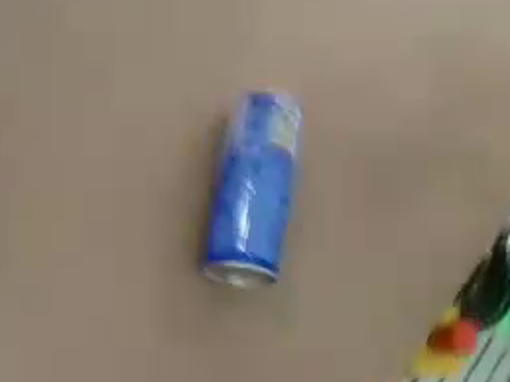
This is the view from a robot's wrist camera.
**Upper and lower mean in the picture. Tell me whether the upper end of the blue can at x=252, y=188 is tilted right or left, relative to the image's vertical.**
Right.

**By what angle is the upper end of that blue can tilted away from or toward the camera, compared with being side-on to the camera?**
25 deg away from the camera.

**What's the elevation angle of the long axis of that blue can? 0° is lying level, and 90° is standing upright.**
3 deg.

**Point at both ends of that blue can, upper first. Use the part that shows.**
x=269, y=91 and x=238, y=286

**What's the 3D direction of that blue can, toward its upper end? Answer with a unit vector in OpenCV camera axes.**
(0.13, -0.90, 0.41)

